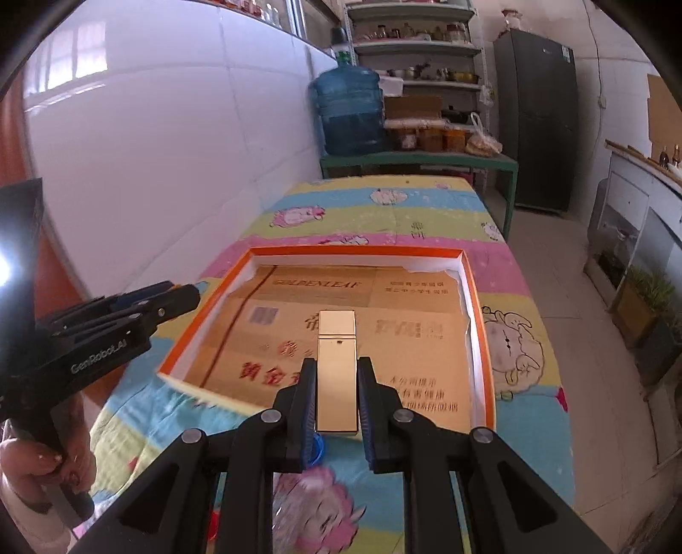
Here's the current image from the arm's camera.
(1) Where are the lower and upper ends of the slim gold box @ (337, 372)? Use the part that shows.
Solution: (341, 435) and (334, 310)
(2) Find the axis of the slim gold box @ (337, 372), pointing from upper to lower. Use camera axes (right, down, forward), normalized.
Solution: (0.06, 0.77, -0.64)
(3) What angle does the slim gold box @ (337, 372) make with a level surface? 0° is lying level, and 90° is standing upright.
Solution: 14°.
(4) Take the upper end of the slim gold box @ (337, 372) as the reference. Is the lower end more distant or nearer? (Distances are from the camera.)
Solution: Nearer.
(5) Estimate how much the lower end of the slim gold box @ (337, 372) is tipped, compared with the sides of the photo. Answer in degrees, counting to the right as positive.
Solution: 3
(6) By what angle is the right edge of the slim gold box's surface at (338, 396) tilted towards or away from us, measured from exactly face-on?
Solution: 4° towards.
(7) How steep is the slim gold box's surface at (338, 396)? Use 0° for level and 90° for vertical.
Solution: 18°.
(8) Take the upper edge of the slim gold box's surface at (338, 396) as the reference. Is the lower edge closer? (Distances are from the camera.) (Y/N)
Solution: Y
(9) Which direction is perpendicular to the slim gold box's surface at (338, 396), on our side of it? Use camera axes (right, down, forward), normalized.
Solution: (-0.05, -0.58, -0.81)
